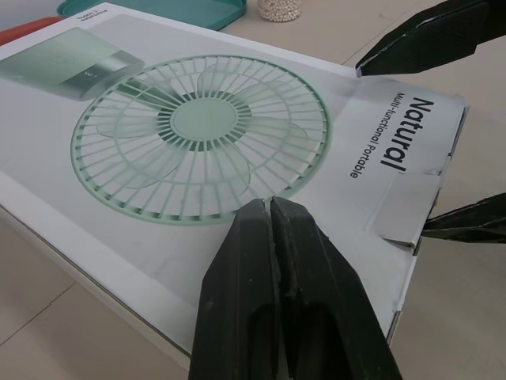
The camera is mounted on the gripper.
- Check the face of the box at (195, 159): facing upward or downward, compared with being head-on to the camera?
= up
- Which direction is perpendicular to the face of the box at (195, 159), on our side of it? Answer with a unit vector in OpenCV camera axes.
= x=-0.01, y=-0.63, z=-0.78
